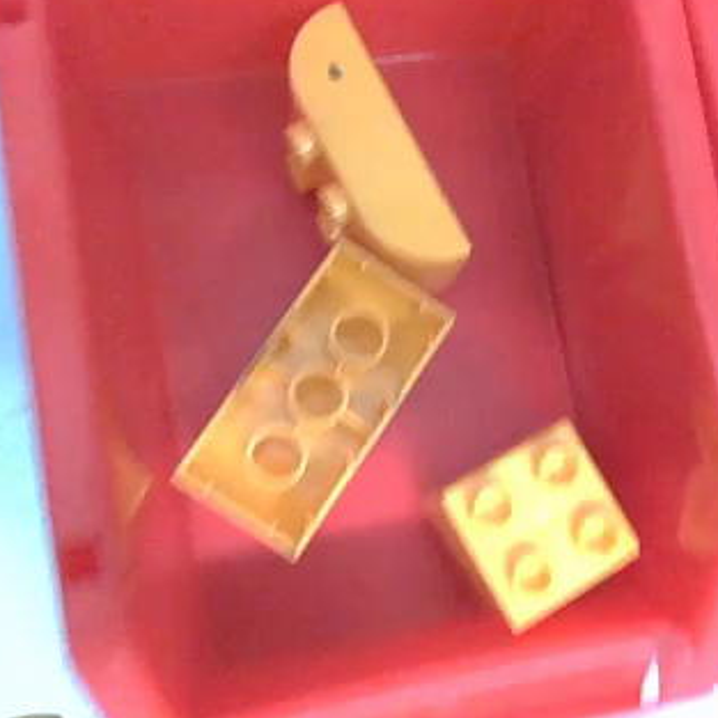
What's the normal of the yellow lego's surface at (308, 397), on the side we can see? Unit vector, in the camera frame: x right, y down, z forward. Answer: [0.03, -0.20, -0.98]
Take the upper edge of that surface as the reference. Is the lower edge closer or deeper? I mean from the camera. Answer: Closer
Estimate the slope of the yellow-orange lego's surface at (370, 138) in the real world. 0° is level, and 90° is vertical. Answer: 2°
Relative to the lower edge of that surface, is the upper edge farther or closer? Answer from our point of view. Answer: Farther
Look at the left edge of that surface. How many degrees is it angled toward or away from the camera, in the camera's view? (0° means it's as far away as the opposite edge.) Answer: 5° toward
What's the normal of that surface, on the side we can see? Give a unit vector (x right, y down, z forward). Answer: [0.06, -0.20, -0.98]
